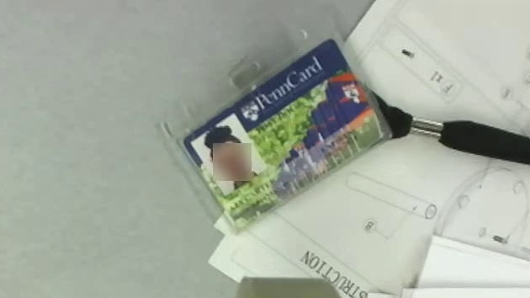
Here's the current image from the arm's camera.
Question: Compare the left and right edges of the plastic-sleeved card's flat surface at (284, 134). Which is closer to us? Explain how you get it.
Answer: Normal (right, down, forward): (0.13, 0.07, -0.99)
Result: the left edge

